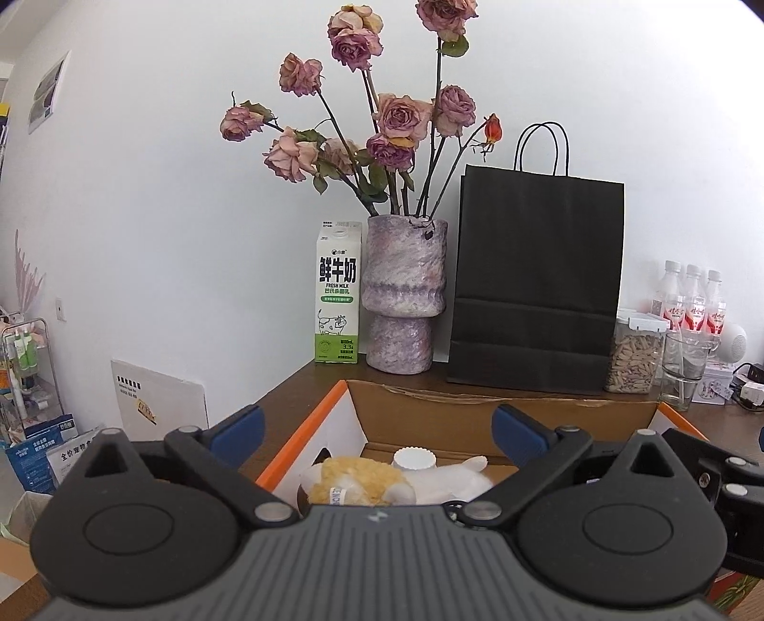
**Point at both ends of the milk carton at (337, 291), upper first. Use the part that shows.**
(338, 221) and (337, 362)

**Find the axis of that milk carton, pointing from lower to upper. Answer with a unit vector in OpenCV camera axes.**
(0.02, -0.99, -0.15)

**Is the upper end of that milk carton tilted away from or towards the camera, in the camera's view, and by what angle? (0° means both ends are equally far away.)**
6° towards

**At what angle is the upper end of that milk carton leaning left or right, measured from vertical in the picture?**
0°

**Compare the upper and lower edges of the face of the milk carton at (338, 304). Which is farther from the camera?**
lower

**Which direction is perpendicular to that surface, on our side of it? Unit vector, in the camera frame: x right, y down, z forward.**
(0.01, 0.16, -0.99)

